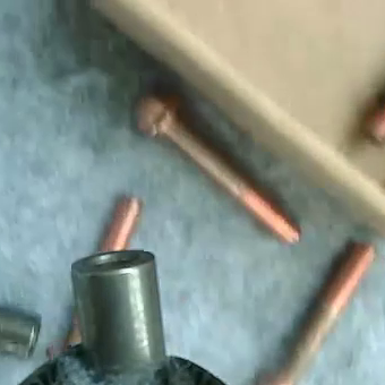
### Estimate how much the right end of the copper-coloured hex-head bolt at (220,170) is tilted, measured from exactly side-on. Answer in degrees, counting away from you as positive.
16

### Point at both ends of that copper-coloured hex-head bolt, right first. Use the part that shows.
(297,240) and (141,99)

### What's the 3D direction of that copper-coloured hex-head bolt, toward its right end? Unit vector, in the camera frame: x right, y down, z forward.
[0.73, 0.63, 0.25]

